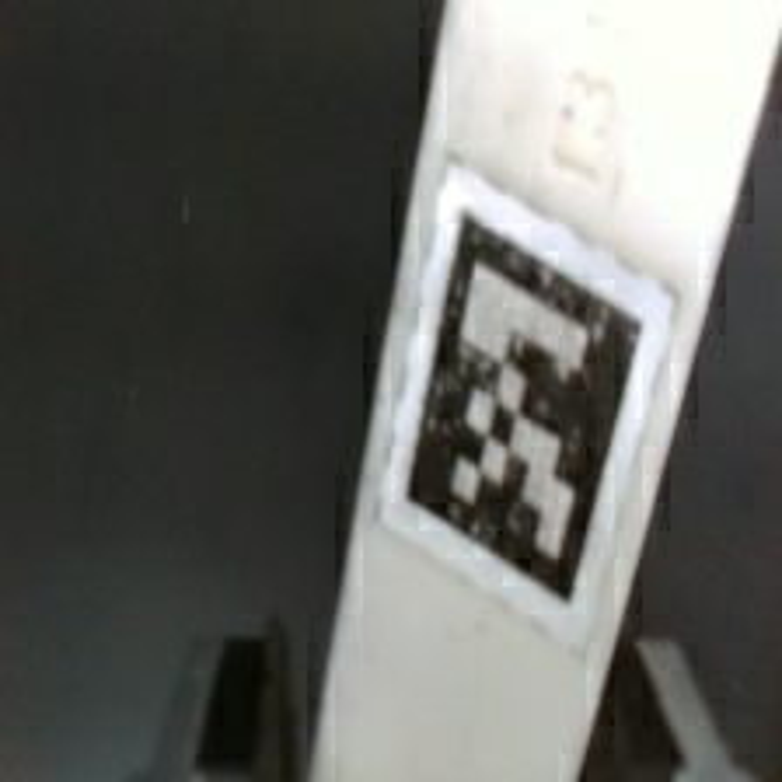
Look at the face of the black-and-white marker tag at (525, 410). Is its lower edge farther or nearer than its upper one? farther
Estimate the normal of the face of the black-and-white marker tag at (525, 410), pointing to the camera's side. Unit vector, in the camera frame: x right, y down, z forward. [-0.14, 0.22, -0.96]
